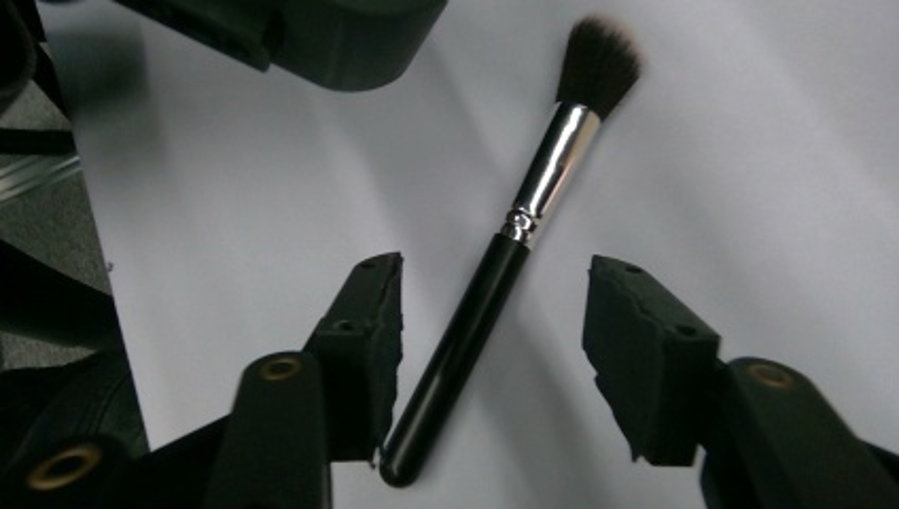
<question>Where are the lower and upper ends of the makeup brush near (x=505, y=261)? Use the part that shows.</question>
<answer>(x=391, y=484) and (x=623, y=27)</answer>
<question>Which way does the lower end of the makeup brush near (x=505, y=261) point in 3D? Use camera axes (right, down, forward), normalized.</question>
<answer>(-0.46, 0.87, -0.16)</answer>
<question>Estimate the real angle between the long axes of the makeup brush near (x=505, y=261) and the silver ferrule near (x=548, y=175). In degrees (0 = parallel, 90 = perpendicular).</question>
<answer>1 deg.</answer>
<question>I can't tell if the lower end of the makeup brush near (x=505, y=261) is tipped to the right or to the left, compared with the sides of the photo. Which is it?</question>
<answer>To the left.</answer>
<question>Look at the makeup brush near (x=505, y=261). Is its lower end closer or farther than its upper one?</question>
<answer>Closer.</answer>
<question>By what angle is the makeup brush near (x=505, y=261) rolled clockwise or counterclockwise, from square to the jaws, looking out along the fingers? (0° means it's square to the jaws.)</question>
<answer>31 deg clockwise.</answer>
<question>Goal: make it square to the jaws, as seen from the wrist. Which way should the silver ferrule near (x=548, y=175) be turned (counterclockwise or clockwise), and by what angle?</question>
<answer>Turn it 30 deg counterclockwise.</answer>
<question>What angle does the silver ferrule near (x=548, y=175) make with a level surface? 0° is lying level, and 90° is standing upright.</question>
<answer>0 deg.</answer>
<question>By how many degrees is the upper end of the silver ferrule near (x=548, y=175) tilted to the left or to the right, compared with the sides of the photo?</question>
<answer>27 deg to the right.</answer>
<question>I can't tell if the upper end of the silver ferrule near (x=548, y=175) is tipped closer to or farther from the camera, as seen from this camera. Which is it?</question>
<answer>Farther from the camera.</answer>
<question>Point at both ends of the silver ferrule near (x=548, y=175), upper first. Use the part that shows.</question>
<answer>(x=583, y=106) and (x=515, y=240)</answer>
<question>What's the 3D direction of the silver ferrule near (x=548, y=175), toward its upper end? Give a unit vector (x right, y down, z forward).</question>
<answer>(0.46, -0.88, 0.15)</answer>
